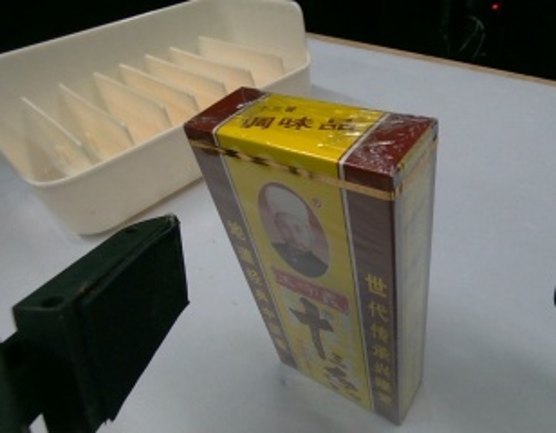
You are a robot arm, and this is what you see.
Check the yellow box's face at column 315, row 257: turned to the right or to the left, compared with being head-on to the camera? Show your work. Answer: Normal (right, down, forward): [-0.60, 0.61, -0.52]
Result: To the left.
